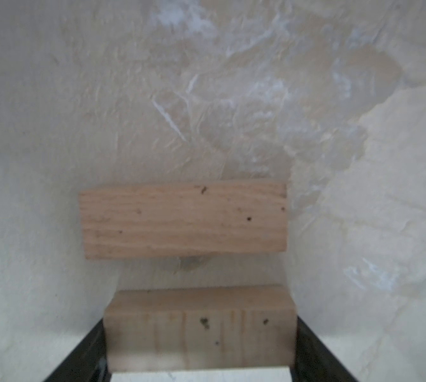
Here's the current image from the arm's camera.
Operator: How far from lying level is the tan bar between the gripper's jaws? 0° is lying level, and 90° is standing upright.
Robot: 1 degree
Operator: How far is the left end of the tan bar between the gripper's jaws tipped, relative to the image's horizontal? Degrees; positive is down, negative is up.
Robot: 0
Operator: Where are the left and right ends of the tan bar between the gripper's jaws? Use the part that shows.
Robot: column 100, row 333 and column 300, row 332
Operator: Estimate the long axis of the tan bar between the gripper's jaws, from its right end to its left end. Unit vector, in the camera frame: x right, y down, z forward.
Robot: x=-1.00, y=0.02, z=-0.02
